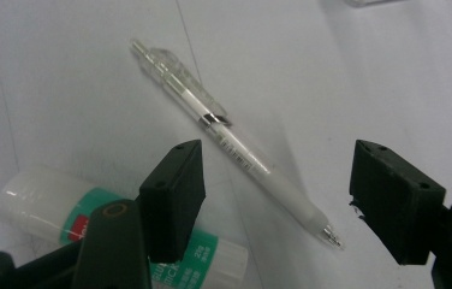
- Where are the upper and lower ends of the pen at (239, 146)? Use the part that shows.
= (134, 39) and (340, 250)
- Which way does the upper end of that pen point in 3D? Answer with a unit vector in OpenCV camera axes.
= [-0.69, -0.72, 0.07]
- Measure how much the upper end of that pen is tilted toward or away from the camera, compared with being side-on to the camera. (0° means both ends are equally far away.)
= 3° away.
